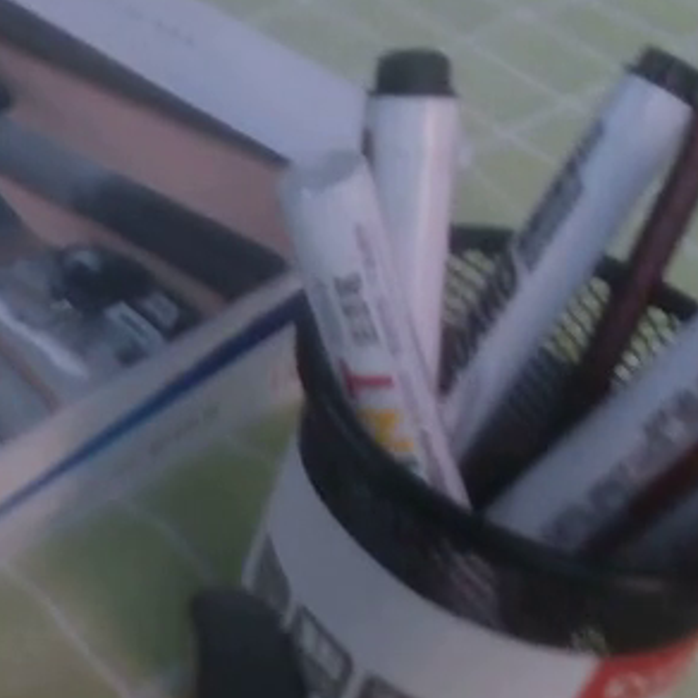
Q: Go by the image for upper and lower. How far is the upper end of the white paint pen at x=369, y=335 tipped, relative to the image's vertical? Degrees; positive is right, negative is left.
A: -22
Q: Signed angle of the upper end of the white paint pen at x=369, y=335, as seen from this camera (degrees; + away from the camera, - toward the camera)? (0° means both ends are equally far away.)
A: -30
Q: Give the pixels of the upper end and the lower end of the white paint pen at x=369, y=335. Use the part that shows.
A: x=300, y=161 and x=439, y=510
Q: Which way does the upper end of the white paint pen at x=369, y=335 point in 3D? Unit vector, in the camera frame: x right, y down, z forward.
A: (-0.32, -0.81, -0.49)
